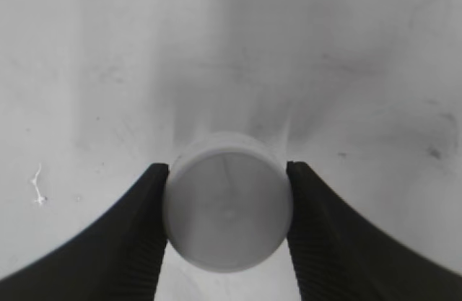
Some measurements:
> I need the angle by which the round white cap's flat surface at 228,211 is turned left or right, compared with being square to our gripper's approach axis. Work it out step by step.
Normal (right, down, forward): x=-0.02, y=0.25, z=-0.97
Fingers: x=-0.02, y=-0.50, z=0.86
Result: 3 degrees left.
